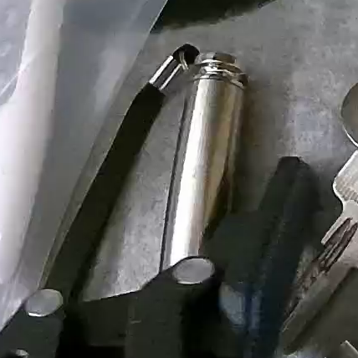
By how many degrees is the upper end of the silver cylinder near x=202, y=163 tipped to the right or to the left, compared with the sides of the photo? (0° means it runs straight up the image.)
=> Right by 13°
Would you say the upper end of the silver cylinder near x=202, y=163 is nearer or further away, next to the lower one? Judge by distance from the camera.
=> Further away
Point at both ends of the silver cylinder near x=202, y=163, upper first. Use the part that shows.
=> x=229, y=54 and x=180, y=272
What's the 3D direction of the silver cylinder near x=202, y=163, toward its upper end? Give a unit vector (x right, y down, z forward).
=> [0.24, -0.94, 0.23]
